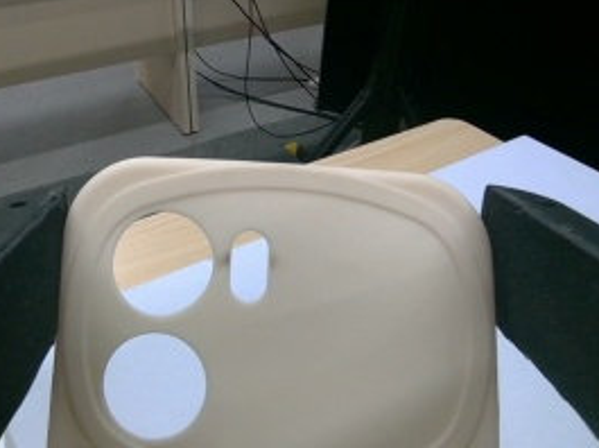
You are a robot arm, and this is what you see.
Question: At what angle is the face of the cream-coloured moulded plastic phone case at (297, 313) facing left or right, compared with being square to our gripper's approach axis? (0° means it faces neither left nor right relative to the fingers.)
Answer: 1 degree left

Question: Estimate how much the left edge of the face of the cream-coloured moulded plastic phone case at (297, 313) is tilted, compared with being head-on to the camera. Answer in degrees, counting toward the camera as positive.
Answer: 7

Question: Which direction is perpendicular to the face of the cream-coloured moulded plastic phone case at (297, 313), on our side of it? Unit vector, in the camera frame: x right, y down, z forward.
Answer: [0.12, 0.02, -0.99]

